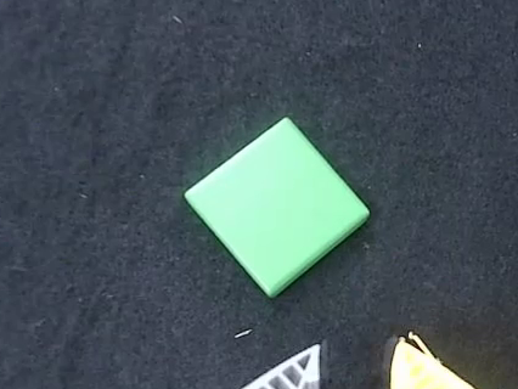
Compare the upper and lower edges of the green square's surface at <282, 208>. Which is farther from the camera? The upper edge.
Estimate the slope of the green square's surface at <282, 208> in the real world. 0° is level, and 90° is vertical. 0 degrees.
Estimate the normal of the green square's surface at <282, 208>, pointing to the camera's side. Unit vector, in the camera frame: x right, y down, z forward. (-0.08, -0.27, -0.96)
